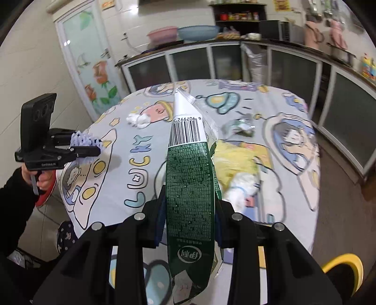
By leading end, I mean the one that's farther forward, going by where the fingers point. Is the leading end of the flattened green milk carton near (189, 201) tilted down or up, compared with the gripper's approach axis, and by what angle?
Up by 60 deg.
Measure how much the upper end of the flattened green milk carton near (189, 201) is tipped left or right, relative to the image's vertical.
Left by 2 deg.
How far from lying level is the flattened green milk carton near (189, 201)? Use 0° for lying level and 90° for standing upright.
29 deg.
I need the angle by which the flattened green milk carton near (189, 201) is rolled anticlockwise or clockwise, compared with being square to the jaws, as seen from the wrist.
Anticlockwise by 3 deg.
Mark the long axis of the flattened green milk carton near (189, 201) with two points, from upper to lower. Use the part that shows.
(185, 94) and (193, 304)
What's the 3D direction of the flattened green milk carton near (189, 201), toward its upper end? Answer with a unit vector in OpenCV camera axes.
x=-0.04, y=-0.96, z=0.26
